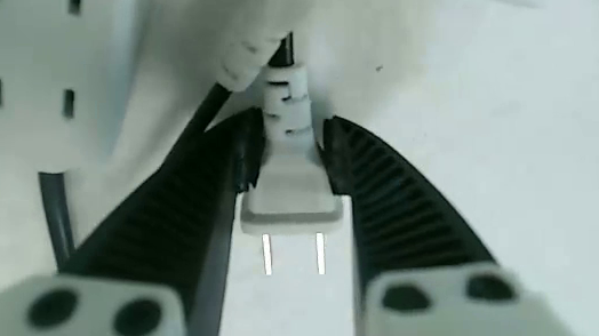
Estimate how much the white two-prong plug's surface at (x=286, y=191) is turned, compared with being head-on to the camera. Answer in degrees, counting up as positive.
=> -5
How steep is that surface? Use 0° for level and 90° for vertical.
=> 34°
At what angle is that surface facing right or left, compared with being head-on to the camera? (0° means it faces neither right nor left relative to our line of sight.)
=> 3° left
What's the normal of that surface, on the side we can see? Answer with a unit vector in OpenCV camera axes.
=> (-0.02, 0.05, -1.00)
